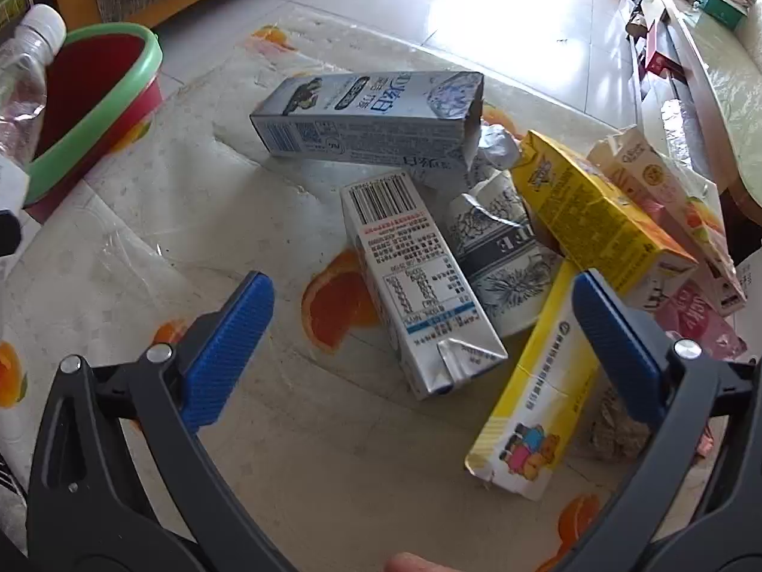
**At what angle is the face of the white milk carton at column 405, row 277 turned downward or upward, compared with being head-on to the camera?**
23° upward

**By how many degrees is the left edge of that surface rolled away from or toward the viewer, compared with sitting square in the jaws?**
7° toward the viewer

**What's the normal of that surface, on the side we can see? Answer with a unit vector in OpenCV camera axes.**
[0.02, -0.36, -0.93]

